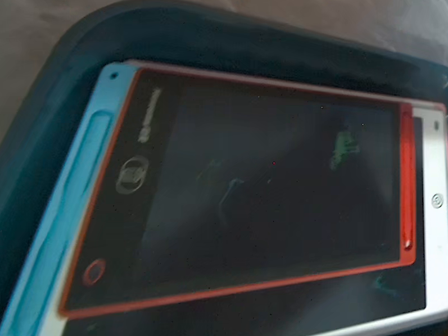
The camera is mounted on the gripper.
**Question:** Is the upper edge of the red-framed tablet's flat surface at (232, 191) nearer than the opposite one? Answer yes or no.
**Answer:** No.

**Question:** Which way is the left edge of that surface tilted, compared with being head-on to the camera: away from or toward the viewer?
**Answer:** Toward.

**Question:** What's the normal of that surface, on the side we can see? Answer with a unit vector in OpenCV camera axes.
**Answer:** (0.15, -0.21, -0.97)

